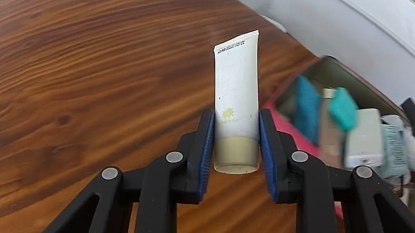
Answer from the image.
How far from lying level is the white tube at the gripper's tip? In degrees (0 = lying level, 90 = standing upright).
18°
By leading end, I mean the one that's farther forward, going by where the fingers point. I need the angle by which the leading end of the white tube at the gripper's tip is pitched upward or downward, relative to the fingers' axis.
43° up
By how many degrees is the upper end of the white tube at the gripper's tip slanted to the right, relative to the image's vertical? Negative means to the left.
1
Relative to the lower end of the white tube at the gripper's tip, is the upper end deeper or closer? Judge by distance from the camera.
Deeper
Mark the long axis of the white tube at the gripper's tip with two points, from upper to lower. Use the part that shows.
(x=238, y=29) and (x=235, y=174)
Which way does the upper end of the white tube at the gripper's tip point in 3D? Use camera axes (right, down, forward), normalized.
(0.08, -0.95, 0.29)
